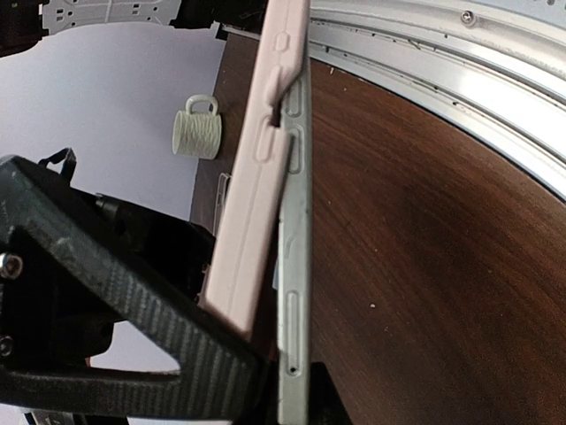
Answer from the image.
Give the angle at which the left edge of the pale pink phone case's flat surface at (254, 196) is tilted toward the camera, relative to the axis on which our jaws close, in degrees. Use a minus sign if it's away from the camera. -5
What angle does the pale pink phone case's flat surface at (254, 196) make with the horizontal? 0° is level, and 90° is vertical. 53°.
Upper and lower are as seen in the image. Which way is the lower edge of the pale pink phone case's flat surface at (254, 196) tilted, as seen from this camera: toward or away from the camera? Toward.
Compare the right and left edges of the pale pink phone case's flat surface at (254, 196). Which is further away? Left.
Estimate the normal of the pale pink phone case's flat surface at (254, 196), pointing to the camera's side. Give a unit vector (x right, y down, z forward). (-0.13, -0.16, -0.98)
